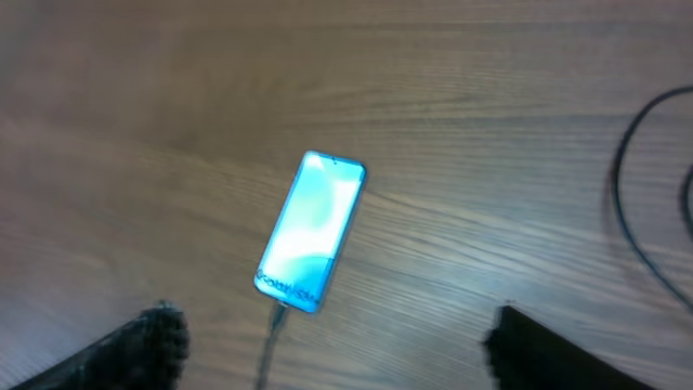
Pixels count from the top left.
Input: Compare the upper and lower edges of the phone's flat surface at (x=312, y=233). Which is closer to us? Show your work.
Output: Normal (right, down, forward): x=-0.31, y=-0.31, z=-0.90
Result: lower
